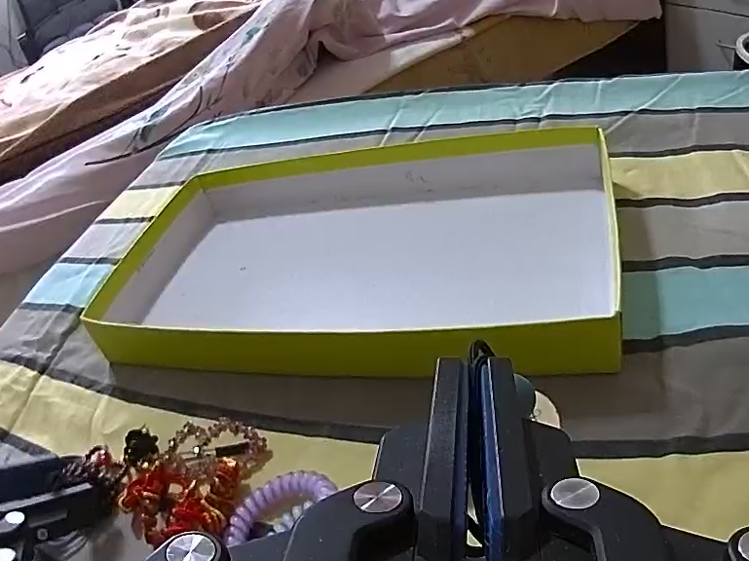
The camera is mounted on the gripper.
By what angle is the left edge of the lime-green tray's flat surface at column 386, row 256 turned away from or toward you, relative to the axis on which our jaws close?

11 deg away

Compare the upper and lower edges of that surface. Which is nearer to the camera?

lower

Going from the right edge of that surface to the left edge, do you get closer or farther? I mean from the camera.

farther

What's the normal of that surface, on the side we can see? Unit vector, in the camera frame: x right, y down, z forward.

(-0.28, -0.72, -0.63)

